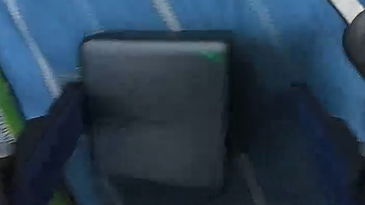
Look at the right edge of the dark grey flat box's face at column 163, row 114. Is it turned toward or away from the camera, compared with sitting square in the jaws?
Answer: Toward.
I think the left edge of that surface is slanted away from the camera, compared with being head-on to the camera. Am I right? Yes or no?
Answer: Yes.
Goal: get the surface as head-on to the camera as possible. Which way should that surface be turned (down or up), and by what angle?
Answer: Turn it 24 degrees up.
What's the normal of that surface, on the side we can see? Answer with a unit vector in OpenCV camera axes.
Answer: [-0.13, 0.36, -0.92]
